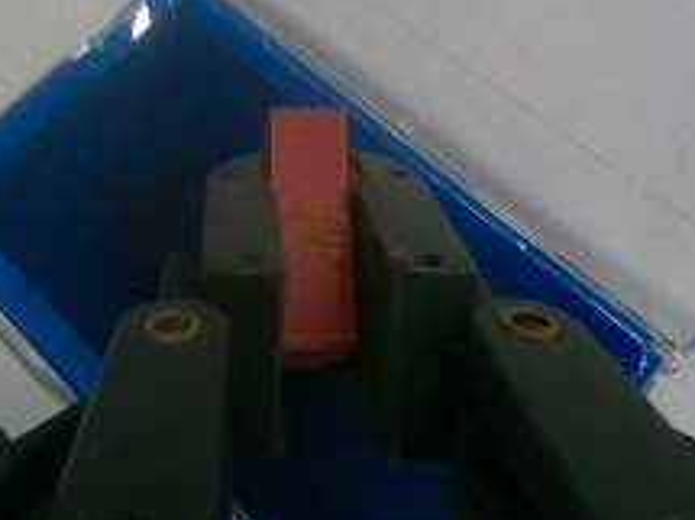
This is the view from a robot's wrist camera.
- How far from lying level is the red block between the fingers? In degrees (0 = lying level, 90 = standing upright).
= 3 degrees
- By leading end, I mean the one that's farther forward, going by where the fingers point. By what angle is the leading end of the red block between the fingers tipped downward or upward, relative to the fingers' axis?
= 48 degrees up
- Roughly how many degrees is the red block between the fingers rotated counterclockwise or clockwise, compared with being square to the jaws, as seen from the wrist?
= 2 degrees CCW
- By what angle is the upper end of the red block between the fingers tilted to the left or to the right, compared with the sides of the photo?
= 4 degrees left
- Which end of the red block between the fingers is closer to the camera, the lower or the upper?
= Lower
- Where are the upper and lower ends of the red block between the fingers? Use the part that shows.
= x=308, y=106 and x=325, y=366
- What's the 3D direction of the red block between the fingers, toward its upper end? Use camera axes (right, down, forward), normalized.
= [-0.07, -0.95, 0.29]
